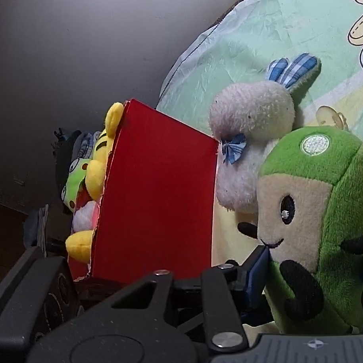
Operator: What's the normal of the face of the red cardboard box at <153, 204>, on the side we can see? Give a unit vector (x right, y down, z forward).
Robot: (0.49, -0.31, -0.81)
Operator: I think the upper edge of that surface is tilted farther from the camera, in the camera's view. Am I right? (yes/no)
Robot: Yes
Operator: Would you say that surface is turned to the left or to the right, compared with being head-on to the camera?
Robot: Right
